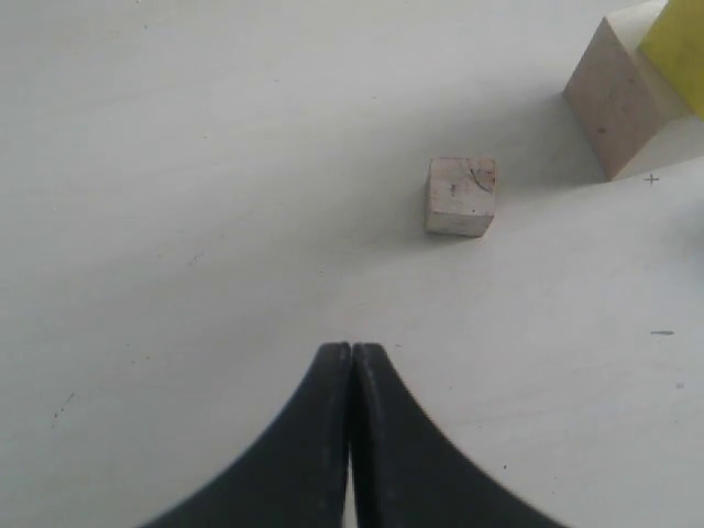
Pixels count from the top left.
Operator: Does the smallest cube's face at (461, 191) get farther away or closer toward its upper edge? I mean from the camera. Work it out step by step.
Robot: Normal (right, down, forward): x=-0.05, y=-0.27, z=-0.96
Result: farther away
